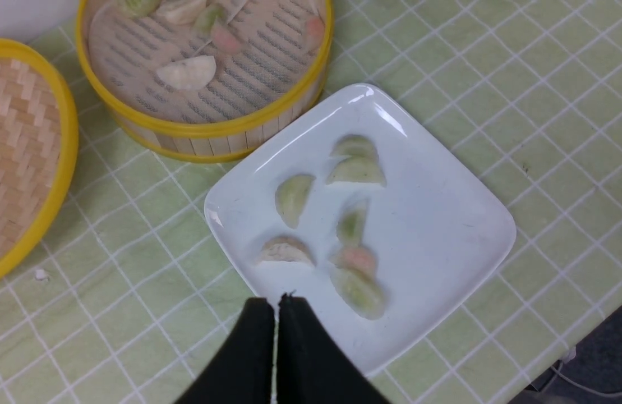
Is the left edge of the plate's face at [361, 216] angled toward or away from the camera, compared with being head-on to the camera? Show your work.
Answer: Normal (right, down, forward): (0.08, -0.32, -0.94)
Result: Toward the camera
